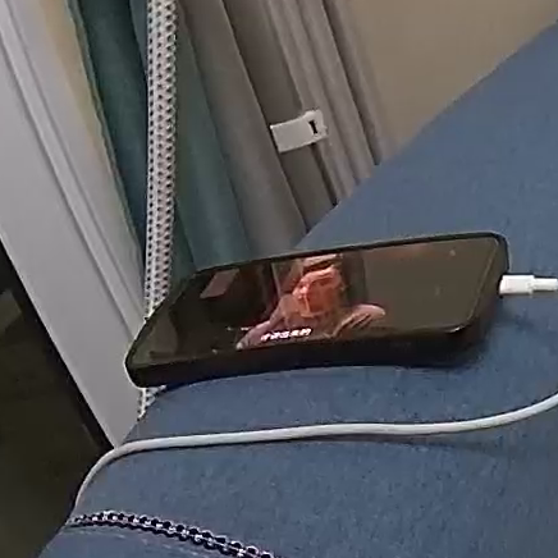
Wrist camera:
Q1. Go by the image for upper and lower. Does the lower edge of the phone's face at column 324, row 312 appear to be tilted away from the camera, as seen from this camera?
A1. No.

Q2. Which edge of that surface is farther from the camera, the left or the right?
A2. Left.

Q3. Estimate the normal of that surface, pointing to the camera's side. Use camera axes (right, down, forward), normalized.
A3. x=-0.31, y=-0.83, z=-0.46

